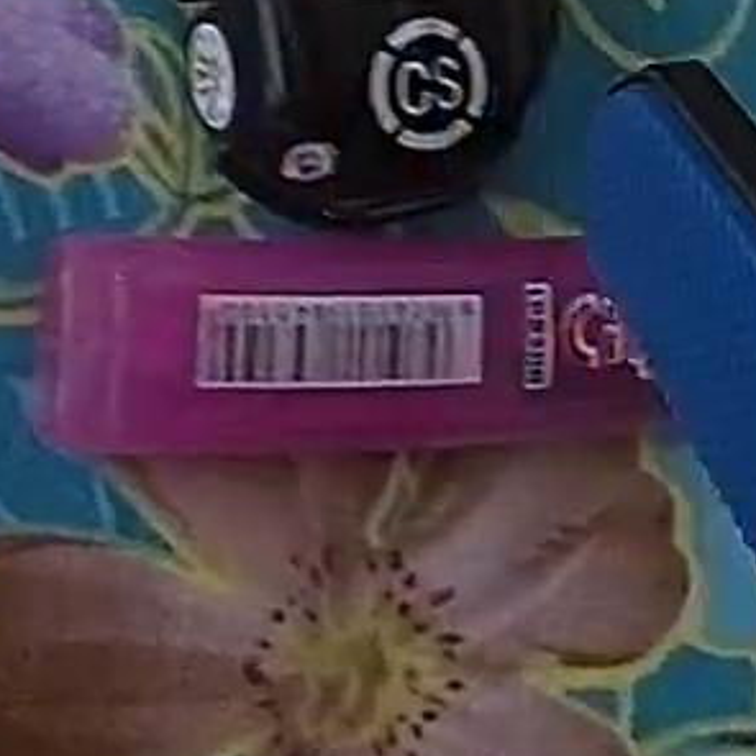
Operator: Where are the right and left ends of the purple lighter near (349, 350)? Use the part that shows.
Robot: (659, 325) and (38, 356)
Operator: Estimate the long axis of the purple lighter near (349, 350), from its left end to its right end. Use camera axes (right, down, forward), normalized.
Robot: x=0.93, y=-0.03, z=0.36
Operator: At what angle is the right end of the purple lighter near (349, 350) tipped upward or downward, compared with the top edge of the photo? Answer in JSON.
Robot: {"direction": "up", "degrees": 3}
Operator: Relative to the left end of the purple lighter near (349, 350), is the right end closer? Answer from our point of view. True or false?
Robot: false
